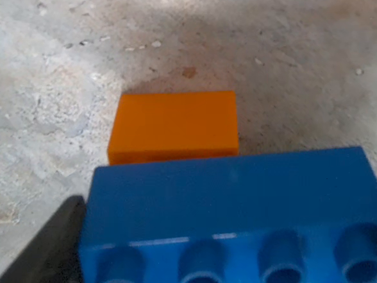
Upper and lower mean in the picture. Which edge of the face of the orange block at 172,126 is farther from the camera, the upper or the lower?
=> the upper edge
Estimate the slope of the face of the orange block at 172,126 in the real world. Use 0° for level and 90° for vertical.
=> 86°
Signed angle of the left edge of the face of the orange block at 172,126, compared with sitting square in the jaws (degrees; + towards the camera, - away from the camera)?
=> 1
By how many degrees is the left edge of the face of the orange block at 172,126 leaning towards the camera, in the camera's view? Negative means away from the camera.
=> -4
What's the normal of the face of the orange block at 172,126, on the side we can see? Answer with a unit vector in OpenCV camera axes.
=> [-0.03, -0.74, -0.67]
